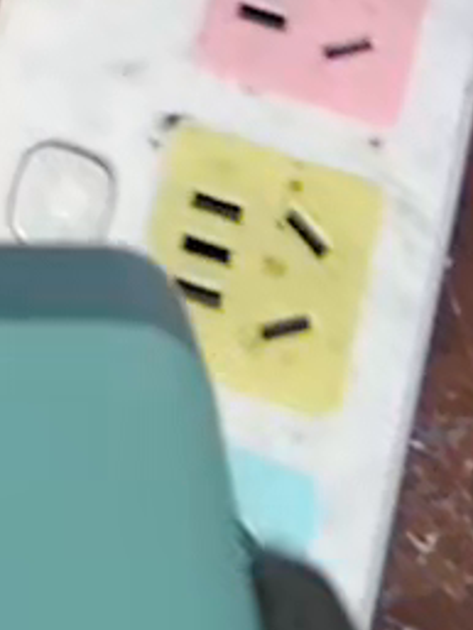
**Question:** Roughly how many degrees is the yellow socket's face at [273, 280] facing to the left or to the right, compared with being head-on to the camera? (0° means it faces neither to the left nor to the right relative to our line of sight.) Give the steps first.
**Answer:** Normal (right, down, forward): [0.09, 0.04, -1.00]
Result: Right by 6 degrees

